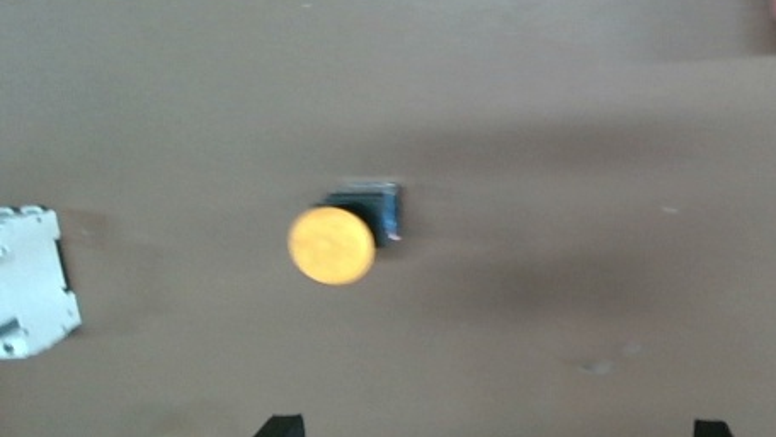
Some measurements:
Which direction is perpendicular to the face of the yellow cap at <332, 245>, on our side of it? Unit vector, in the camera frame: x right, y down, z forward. x=-0.18, y=0.17, z=-0.97
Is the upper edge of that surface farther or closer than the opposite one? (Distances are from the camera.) Closer
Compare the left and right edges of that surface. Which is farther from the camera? Left
